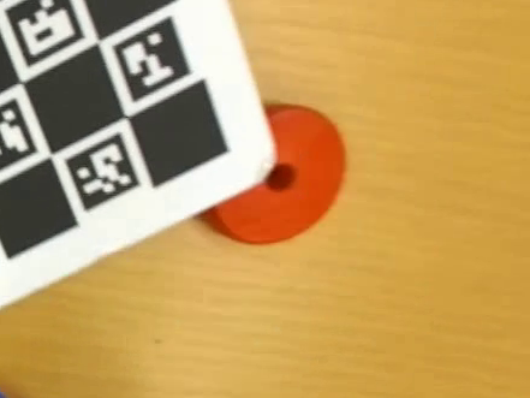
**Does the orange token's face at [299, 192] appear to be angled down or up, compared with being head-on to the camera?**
down

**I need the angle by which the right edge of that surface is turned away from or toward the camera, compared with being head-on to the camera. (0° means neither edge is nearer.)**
29 deg away

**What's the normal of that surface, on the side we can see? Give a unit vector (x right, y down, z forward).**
(0.45, 0.20, -0.87)

